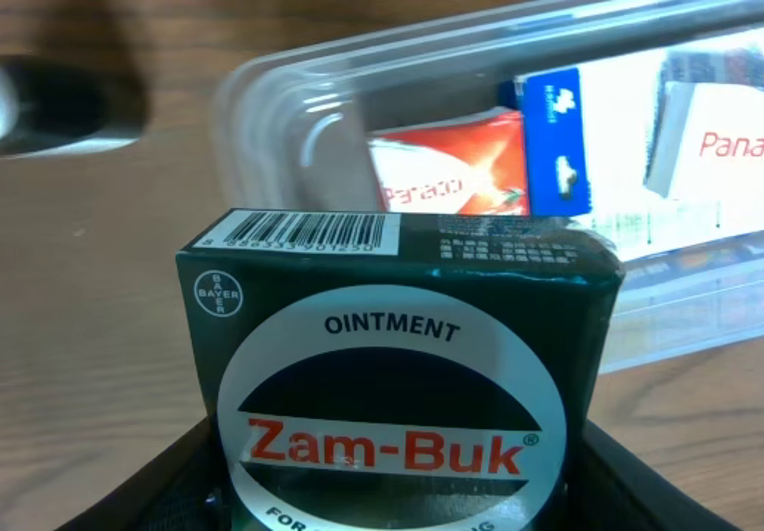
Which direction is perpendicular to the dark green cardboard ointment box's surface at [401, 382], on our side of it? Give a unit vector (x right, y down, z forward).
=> x=-0.08, y=0.33, z=-0.94
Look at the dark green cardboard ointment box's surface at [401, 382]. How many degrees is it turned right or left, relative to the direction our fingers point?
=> Left by 5°
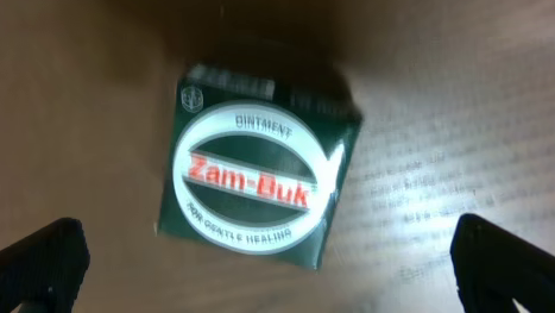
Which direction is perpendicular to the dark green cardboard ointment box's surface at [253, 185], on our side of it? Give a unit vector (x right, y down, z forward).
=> x=-0.11, y=0.35, z=-0.93
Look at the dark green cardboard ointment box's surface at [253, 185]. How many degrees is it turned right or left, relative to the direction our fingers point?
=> Left by 9°
